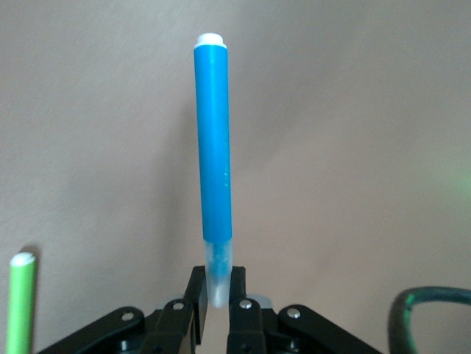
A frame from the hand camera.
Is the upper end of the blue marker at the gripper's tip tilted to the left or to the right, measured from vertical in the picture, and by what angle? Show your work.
Ends: upper (210, 33); lower (220, 307)
Result: 2° to the left
